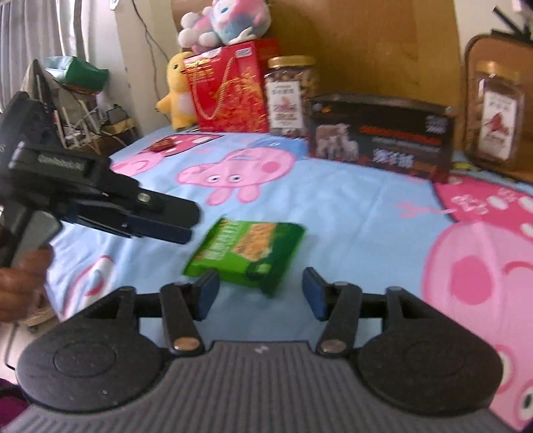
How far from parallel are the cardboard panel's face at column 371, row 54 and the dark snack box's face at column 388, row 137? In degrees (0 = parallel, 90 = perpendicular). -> 5 degrees
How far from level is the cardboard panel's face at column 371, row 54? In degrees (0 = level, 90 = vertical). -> 90 degrees
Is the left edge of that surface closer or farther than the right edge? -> Farther
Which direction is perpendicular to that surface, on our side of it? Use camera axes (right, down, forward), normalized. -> x=-0.55, y=0.55, z=-0.63
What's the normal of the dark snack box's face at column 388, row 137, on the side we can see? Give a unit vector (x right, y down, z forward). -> x=-0.59, y=0.48, z=-0.65
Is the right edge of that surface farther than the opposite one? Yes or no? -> No
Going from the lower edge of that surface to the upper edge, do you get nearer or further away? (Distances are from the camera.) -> Nearer
